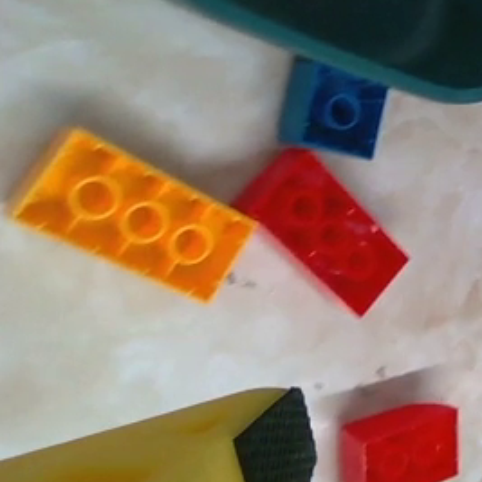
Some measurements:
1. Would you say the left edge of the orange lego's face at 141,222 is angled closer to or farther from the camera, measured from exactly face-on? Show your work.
Normal (right, down, forward): [0.32, 0.16, -0.94]
Result: Closer
